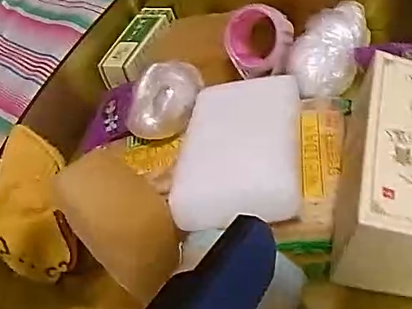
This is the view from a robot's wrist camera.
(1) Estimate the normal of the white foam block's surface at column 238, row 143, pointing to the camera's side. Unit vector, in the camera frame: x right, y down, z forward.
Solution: (-0.28, -0.75, -0.60)
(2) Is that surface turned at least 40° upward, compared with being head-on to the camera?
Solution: Yes.
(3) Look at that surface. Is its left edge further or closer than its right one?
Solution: Further.
